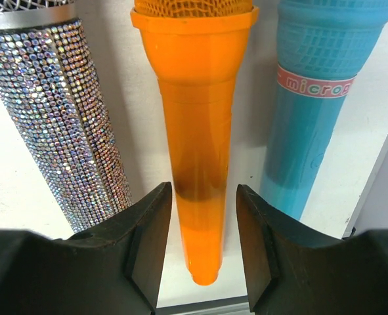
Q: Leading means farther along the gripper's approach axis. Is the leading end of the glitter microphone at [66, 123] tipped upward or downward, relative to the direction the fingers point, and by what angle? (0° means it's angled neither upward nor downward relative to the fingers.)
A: 75 deg up.
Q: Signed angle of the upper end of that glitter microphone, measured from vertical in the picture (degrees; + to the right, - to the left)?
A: -20
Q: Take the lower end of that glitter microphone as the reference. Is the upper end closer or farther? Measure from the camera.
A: Closer.
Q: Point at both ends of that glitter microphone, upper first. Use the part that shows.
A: [23, 0] and [101, 222]
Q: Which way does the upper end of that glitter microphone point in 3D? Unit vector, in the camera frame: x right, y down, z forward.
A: x=-0.04, y=-0.82, z=-0.57
